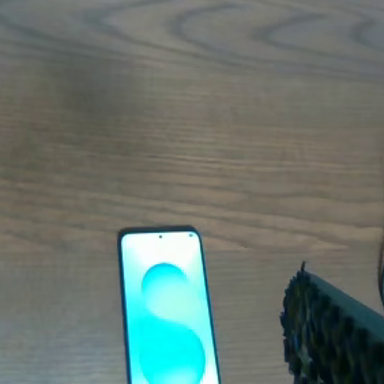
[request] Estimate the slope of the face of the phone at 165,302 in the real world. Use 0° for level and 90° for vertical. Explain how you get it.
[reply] Normal (right, down, forward): x=0.35, y=-0.27, z=-0.90
Up: x=0.36, y=-0.28, z=-0.89
Result: 1°
